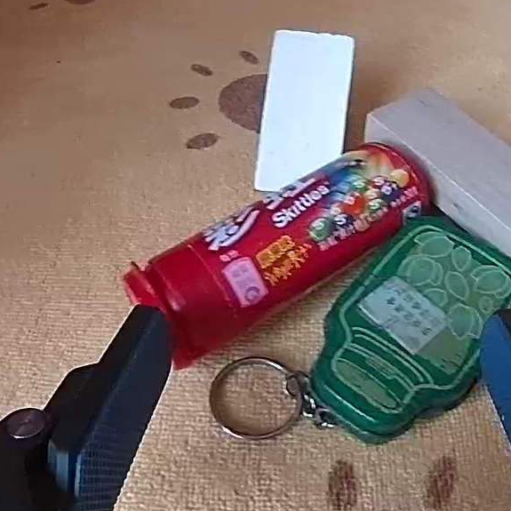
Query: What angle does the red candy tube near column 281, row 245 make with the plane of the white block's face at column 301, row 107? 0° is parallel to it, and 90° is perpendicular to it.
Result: 30 degrees
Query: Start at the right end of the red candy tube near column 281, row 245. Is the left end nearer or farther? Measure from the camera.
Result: nearer
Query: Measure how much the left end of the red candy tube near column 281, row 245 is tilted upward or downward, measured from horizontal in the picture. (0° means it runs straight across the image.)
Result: 32 degrees down
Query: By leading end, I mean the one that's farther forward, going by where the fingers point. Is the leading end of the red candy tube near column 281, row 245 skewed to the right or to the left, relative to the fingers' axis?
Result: right
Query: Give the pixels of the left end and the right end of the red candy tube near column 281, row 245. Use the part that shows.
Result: column 148, row 327 and column 413, row 160
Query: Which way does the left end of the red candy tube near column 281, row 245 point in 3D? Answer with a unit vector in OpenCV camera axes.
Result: x=-0.81, y=0.51, z=-0.29
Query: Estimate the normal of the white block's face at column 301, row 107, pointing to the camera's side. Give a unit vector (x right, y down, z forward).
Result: x=-0.21, y=0.08, z=-0.97
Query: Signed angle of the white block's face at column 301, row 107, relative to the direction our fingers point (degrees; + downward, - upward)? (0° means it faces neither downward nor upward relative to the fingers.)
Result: -19
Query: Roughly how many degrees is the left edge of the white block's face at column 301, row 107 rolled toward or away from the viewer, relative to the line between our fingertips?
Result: 6 degrees away
